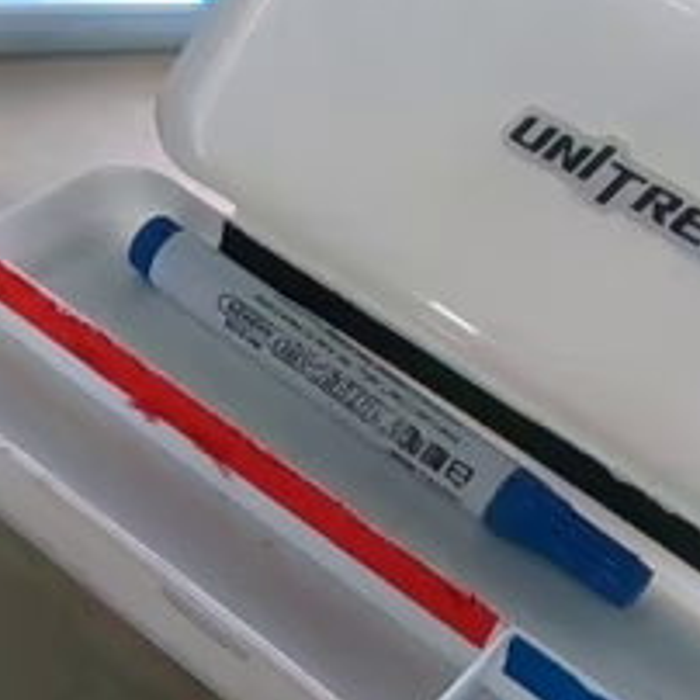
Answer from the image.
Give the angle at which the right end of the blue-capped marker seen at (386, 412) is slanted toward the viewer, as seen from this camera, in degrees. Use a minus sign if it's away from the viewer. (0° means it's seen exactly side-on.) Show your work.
Ends: right (643, 593); left (133, 236)
Axis, left to right (right, down, forward): (0.76, 0.52, -0.38)
Result: 21
